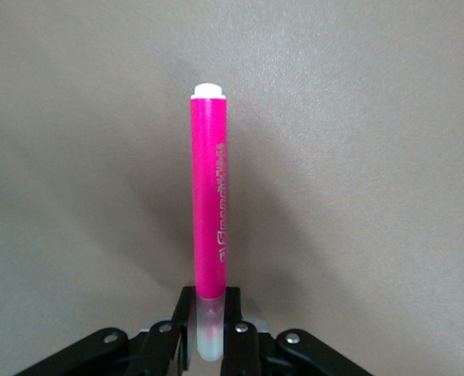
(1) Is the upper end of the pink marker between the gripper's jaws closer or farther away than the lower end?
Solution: Closer
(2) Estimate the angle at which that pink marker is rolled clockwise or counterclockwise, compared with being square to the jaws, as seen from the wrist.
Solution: 2° clockwise
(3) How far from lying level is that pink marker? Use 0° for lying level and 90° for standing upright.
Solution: 3°
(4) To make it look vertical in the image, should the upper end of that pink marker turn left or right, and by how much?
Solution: 0°
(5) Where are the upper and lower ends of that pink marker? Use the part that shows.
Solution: (x=209, y=83) and (x=211, y=360)
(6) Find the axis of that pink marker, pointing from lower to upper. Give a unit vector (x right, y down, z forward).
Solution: x=0.01, y=-0.96, z=-0.27
